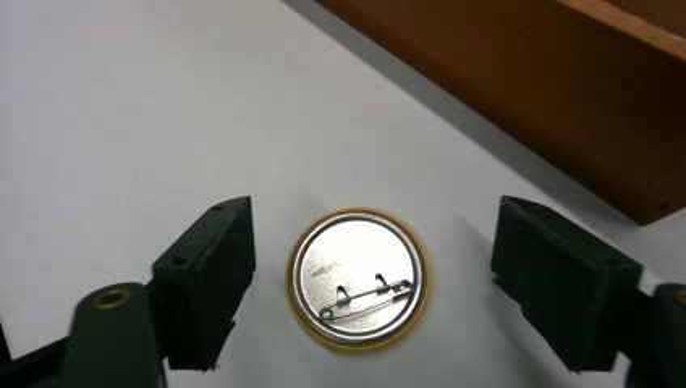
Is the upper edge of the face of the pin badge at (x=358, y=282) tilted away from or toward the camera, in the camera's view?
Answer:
Away from the camera
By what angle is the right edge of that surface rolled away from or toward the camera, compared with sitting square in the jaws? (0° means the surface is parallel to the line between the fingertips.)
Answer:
6° toward the camera
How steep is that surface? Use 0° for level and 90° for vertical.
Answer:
0°
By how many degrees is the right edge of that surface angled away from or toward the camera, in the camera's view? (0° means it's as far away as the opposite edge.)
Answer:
3° toward the camera
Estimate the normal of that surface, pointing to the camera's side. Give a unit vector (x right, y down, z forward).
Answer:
[-0.09, -0.45, -0.89]
